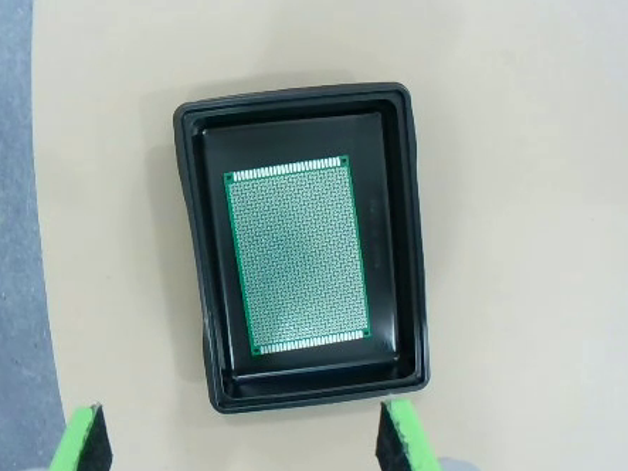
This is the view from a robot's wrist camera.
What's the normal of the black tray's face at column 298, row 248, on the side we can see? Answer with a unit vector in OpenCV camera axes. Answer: x=0.11, y=0.11, z=-0.99
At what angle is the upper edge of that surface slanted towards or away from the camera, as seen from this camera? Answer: 8 deg towards
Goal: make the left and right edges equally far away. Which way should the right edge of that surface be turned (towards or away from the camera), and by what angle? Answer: turn it 4 deg towards the camera
